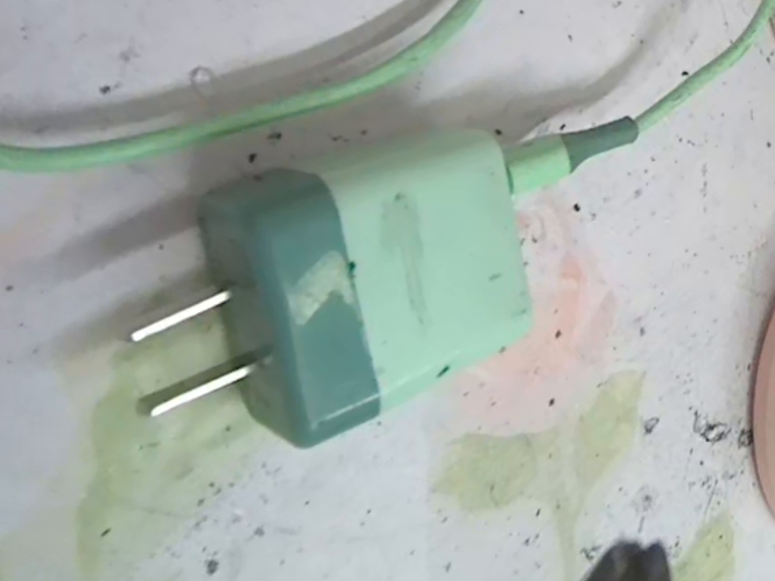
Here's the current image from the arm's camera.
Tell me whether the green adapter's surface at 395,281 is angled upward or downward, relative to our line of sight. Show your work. Normal (right, down, forward): x=0.43, y=0.16, z=-0.89
Result: Downward.
